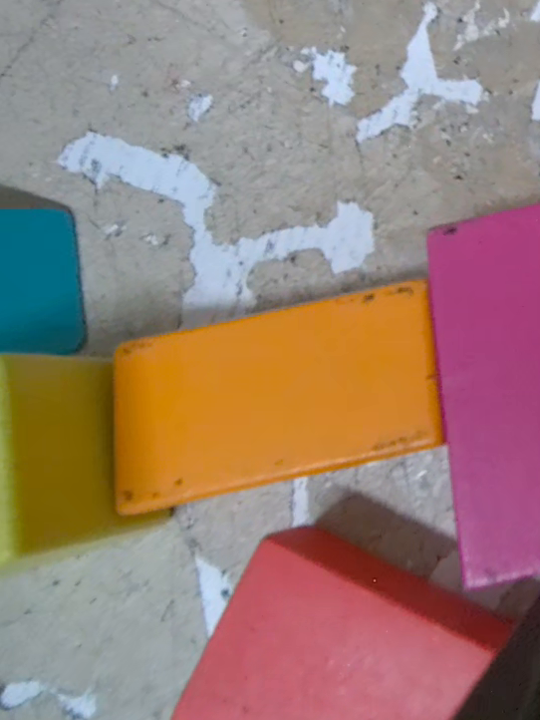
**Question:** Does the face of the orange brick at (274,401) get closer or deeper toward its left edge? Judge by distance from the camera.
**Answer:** deeper

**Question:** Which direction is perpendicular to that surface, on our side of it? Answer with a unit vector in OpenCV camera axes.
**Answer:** [-0.52, -0.05, -0.85]

